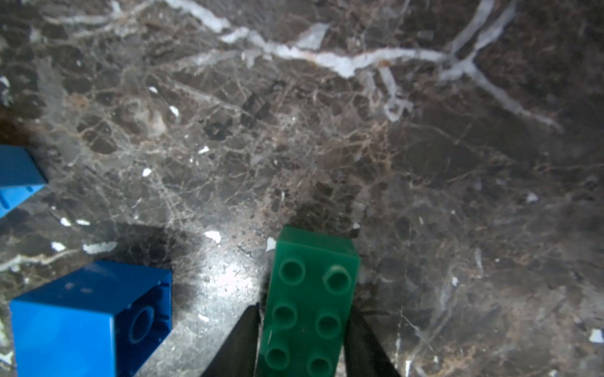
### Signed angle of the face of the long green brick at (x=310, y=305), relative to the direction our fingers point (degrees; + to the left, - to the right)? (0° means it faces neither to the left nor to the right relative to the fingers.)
2

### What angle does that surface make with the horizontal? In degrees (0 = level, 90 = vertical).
3 degrees.

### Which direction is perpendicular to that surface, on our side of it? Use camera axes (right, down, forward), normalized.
x=-0.02, y=0.07, z=-1.00

